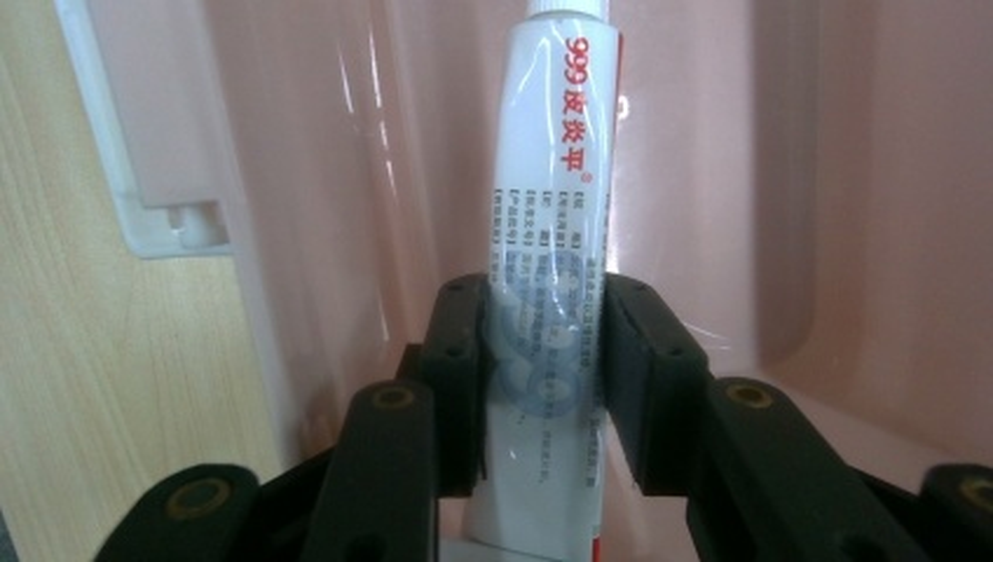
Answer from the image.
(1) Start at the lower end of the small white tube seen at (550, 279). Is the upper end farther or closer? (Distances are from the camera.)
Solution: closer
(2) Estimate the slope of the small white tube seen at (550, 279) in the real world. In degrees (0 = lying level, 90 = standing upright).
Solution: 4°
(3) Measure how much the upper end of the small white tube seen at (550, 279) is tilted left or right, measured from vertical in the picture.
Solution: 2° right
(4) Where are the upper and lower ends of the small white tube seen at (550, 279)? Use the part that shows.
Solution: (557, 0) and (542, 557)
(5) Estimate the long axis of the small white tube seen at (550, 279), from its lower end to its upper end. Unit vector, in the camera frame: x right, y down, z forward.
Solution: (0.01, -0.99, -0.17)
